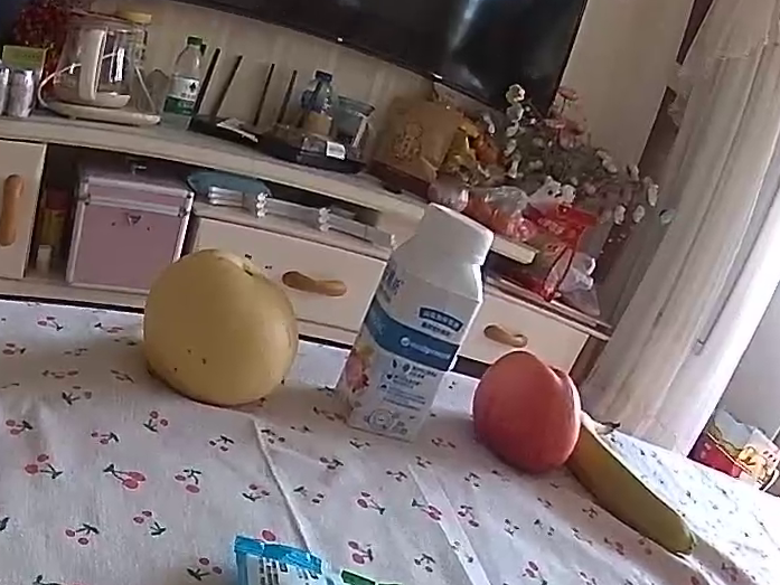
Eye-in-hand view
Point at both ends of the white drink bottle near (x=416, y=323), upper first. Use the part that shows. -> (x=458, y=213) and (x=371, y=434)
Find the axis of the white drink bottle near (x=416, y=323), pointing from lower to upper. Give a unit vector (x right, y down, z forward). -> [0.36, -0.92, -0.16]
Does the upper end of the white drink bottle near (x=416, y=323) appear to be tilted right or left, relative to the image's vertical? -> Right.
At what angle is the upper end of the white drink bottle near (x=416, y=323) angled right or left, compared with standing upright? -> 2 degrees left.
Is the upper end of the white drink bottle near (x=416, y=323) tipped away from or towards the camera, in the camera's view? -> Towards.
